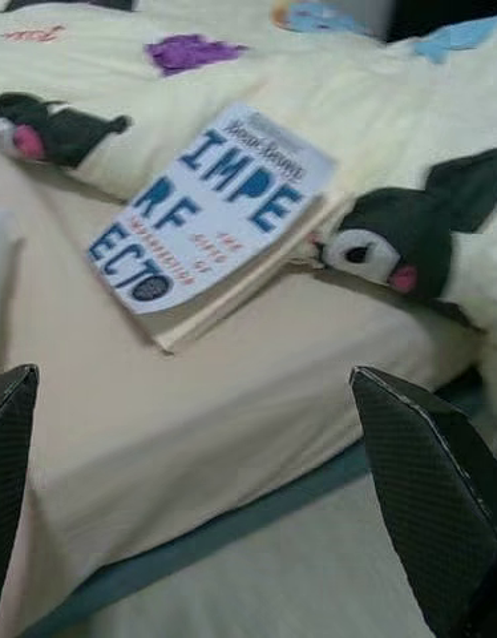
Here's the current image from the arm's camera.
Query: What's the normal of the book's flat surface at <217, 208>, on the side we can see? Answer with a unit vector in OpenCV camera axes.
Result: x=-0.35, y=-0.42, z=-0.83
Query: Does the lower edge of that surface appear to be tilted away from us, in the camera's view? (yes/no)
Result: no
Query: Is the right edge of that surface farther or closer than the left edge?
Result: closer
